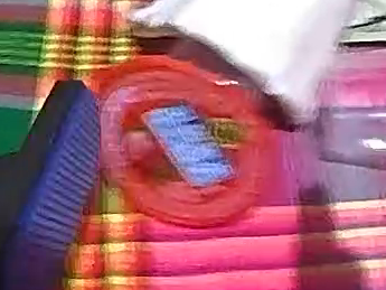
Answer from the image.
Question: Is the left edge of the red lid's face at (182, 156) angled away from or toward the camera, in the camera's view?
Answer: away

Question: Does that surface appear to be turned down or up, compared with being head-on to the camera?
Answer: down

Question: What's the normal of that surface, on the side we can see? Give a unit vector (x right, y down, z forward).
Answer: [-0.19, 0.55, -0.81]

